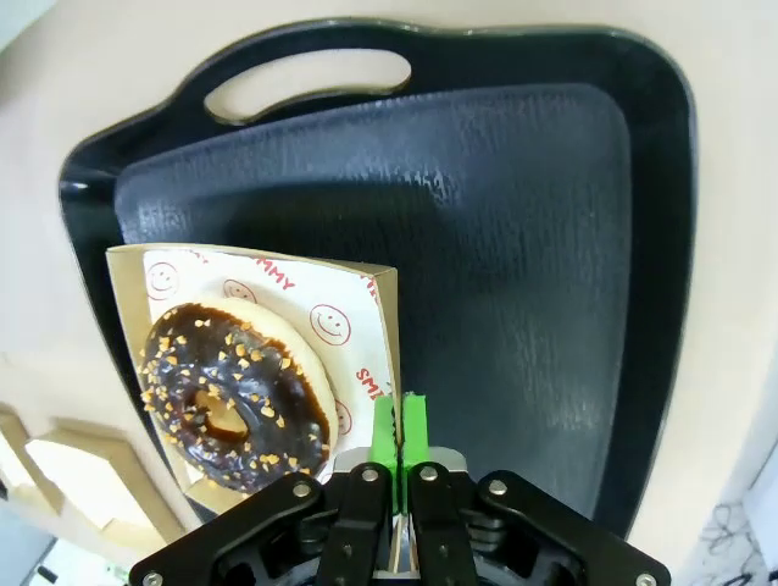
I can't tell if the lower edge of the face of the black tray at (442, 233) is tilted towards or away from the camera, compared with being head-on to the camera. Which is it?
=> away from the camera
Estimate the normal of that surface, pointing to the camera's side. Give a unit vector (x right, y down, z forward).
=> x=-0.18, y=0.41, z=-0.89
